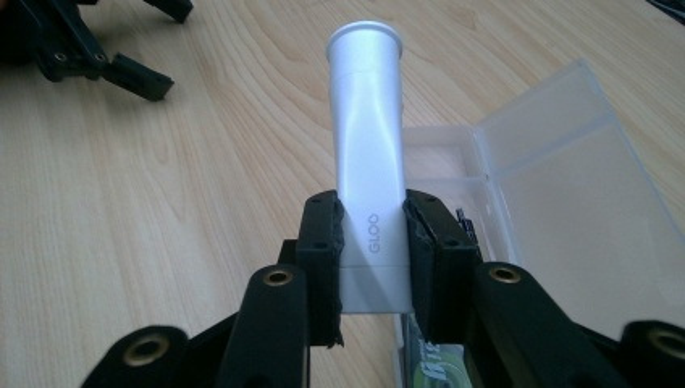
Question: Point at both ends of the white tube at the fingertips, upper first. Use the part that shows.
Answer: (364, 21) and (378, 311)

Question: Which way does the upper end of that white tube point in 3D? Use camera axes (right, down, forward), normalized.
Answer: x=-0.02, y=-0.96, z=0.28

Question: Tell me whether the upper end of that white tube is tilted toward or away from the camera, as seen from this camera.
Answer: Away.

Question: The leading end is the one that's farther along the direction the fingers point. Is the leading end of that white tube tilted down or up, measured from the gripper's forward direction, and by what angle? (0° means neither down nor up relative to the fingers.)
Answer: 56° up.

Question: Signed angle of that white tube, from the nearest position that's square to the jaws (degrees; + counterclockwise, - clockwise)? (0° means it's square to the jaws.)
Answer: 2

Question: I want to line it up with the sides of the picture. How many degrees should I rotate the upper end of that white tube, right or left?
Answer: Turn it 3° right.

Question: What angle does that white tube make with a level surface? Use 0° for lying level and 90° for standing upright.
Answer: 13°.

